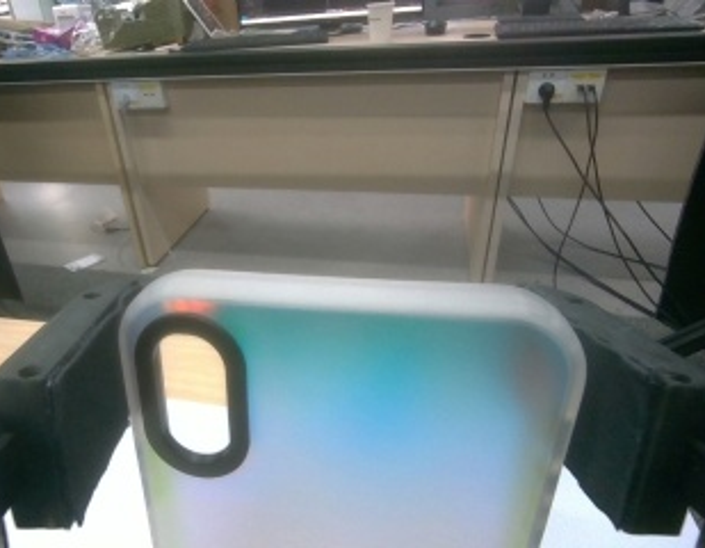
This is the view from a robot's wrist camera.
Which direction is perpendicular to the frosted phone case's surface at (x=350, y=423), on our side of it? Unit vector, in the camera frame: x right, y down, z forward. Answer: [0.04, 0.34, -0.94]
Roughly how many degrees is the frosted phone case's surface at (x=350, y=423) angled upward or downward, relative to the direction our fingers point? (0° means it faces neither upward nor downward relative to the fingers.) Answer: down by 2°
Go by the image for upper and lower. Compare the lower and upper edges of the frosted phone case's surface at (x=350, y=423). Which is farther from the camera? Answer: lower
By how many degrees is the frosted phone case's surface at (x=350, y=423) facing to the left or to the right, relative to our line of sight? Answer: right by 1°
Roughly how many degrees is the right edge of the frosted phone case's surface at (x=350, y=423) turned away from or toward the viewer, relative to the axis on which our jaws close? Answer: toward by 6°
